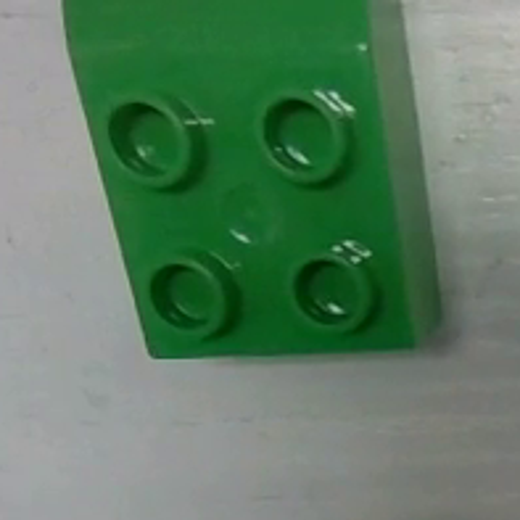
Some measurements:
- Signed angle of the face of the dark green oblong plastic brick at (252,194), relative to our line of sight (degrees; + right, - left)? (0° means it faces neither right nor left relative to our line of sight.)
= -14
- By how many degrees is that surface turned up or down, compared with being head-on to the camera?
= 6° down
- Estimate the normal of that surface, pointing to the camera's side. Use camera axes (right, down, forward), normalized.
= x=-0.24, y=0.16, z=-0.96
